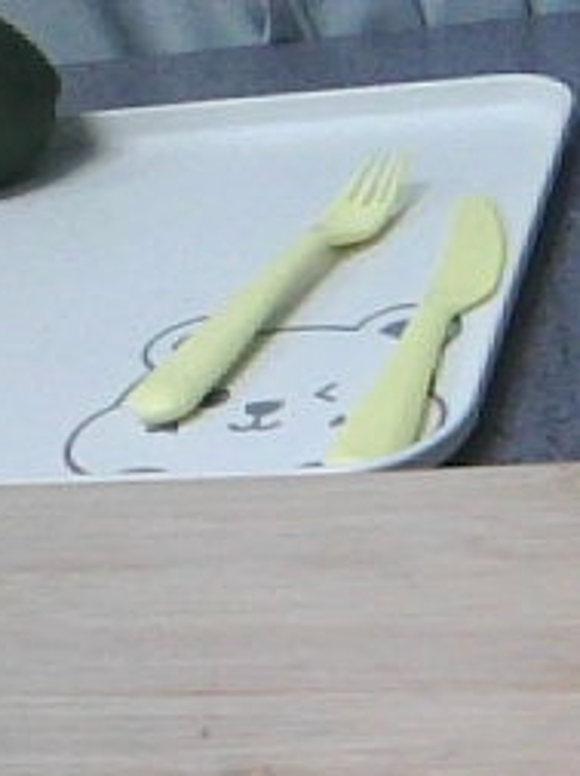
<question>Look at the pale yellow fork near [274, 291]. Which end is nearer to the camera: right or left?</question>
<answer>Left</answer>
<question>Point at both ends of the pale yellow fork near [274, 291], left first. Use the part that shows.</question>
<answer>[141, 417] and [408, 164]</answer>
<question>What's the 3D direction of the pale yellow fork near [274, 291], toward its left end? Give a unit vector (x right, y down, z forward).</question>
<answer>[-0.50, 0.52, -0.70]</answer>
